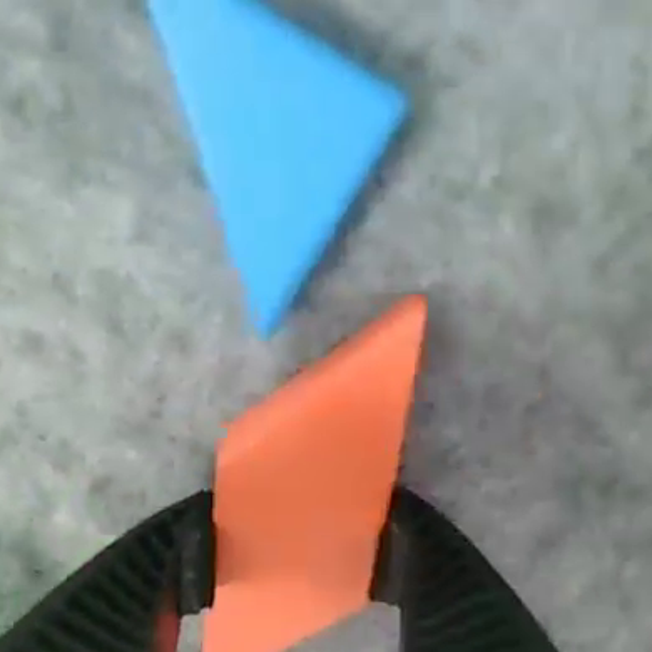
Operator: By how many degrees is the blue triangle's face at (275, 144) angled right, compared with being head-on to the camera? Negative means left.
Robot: -8
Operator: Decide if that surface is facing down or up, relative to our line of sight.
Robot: Down.
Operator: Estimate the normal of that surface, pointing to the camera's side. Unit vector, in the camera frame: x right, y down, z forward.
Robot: x=-0.08, y=0.39, z=-0.92
